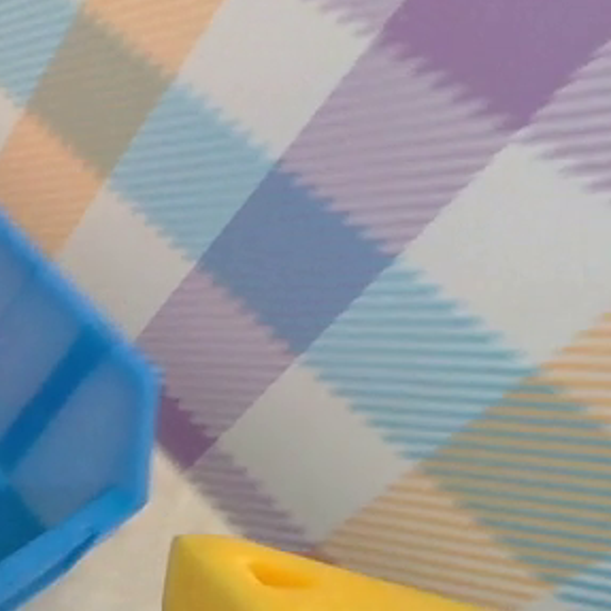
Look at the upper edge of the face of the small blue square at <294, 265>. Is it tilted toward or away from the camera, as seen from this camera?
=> Toward the camera
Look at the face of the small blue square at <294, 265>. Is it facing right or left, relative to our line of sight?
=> Left
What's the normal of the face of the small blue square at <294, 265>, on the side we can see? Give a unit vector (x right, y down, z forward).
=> x=-0.34, y=0.22, z=-0.91
